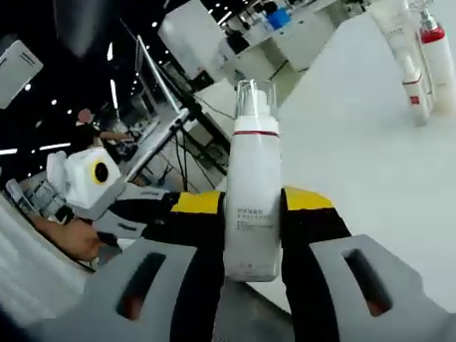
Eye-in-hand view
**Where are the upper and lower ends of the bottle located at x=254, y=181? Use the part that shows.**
x=255, y=80 and x=253, y=281

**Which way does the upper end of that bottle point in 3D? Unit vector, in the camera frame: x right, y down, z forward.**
x=0.06, y=-0.97, z=0.22

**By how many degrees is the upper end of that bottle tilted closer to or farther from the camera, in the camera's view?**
13° farther

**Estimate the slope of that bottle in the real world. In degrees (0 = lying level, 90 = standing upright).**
30°

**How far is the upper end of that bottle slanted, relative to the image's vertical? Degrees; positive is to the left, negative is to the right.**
-1

